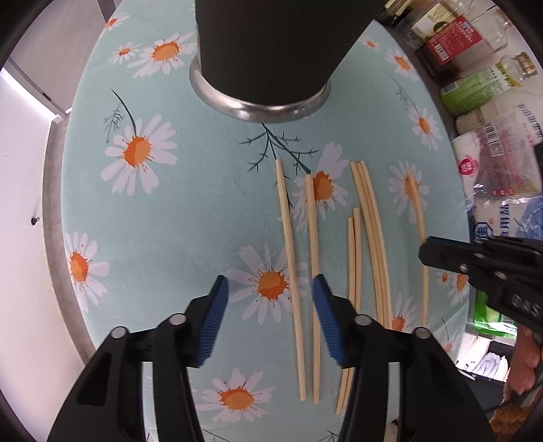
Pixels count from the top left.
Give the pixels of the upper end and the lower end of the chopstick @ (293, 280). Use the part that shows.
(278, 158) and (303, 400)
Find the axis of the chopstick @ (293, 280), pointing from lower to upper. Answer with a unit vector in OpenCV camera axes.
(-0.12, -0.99, 0.04)
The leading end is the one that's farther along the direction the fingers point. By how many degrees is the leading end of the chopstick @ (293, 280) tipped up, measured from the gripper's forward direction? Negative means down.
74
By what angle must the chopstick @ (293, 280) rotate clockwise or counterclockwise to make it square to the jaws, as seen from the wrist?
Turn it clockwise by 7 deg.
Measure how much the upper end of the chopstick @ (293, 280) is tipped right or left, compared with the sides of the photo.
Left by 6 deg.
